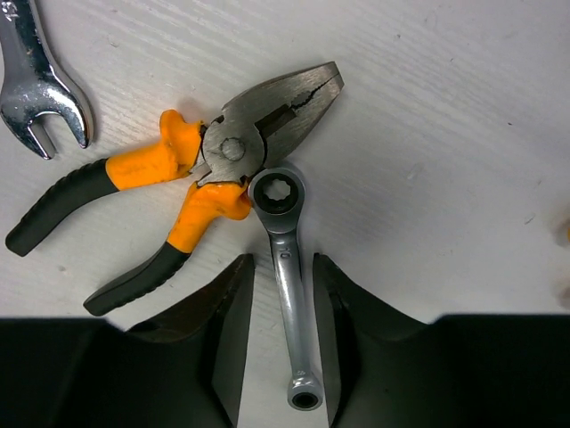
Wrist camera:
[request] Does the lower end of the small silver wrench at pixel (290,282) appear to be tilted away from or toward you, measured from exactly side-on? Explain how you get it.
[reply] Ends: lower (308,410); upper (273,168)
Axis, upper to lower (right, down, forward): [0.12, 0.86, 0.50]
Result: Away from me.
